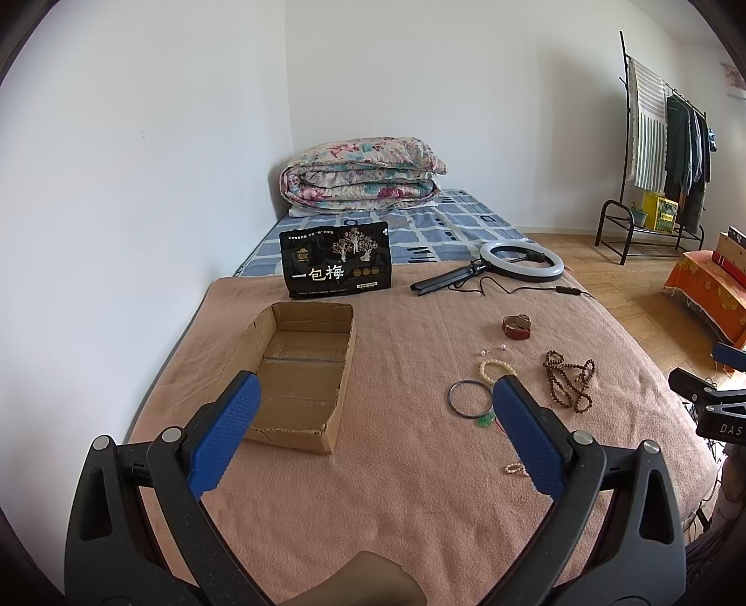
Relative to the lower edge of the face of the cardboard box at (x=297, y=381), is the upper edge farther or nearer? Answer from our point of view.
farther

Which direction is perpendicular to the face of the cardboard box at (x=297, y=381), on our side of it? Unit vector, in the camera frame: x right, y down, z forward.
(-0.05, -0.83, -0.55)

